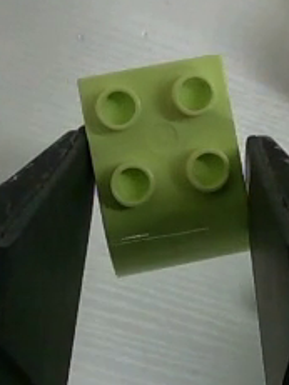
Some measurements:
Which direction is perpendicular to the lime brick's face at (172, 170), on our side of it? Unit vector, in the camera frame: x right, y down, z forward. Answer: [0.00, 0.18, -0.98]
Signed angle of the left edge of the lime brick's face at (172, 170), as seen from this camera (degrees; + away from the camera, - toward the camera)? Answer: -3
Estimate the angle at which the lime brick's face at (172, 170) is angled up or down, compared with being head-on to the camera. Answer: Down by 8°
